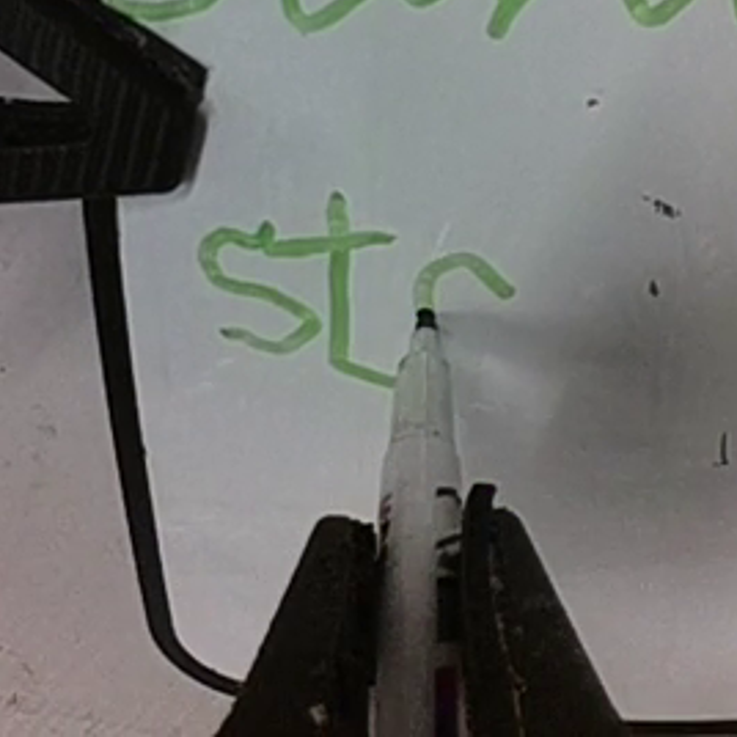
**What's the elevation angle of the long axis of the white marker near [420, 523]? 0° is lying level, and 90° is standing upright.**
39°

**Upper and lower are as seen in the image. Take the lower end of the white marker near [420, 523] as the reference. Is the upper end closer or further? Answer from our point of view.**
further

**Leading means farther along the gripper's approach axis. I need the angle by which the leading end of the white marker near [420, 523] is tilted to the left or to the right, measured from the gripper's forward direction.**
1° right

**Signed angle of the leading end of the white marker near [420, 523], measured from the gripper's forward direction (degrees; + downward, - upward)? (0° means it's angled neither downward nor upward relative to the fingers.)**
18

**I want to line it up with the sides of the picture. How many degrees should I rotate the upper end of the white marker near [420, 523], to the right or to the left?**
turn it 1° left

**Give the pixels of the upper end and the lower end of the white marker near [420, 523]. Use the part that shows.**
[425, 312] and [415, 736]

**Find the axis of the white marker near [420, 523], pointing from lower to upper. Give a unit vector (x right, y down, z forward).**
(0.06, -0.44, 0.90)

